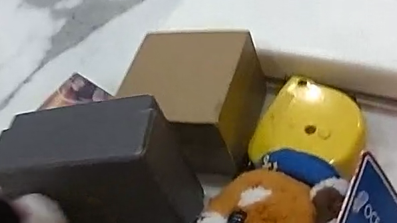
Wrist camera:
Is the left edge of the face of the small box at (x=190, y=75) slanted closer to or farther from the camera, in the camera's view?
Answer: Farther.
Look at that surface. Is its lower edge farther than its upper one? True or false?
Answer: False.
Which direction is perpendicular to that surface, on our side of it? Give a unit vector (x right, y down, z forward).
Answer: (-0.31, -0.61, -0.73)
